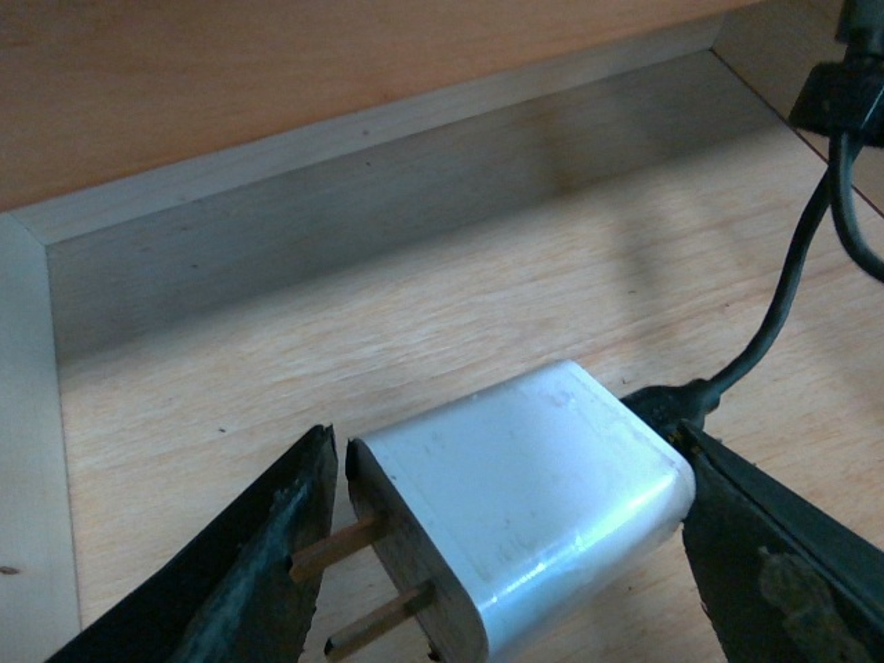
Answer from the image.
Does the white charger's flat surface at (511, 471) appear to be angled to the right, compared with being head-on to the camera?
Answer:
Yep
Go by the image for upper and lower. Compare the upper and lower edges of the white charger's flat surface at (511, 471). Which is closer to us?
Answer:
Lower
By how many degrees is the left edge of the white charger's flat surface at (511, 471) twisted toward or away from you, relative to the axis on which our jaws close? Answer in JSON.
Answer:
{"direction": "toward", "degrees": 4}
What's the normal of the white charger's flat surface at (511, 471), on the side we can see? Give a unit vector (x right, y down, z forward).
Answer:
[0.09, -0.77, -0.63]
